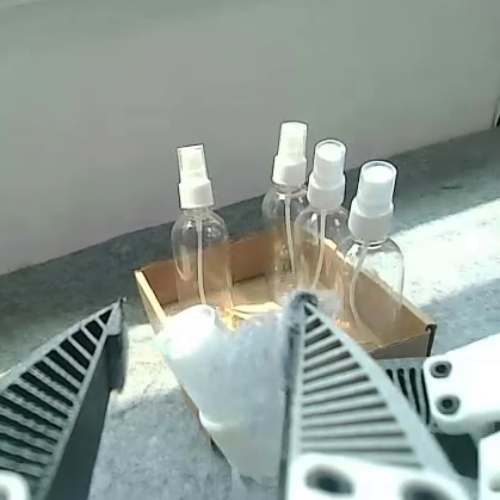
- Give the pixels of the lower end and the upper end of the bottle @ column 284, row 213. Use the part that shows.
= column 275, row 302 and column 293, row 122
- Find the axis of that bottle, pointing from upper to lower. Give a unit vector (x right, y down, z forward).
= x=-0.07, y=0.93, z=0.37
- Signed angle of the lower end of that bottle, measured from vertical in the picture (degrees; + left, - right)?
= 6
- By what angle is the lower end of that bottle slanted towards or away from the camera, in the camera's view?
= away by 18°
